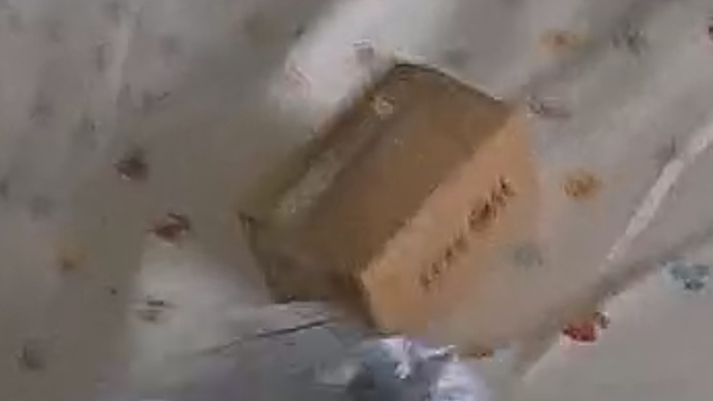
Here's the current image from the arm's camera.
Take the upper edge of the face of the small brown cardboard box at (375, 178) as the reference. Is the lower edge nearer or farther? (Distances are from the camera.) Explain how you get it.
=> Normal (right, down, forward): [-0.23, -0.65, -0.73]
Result: Nearer
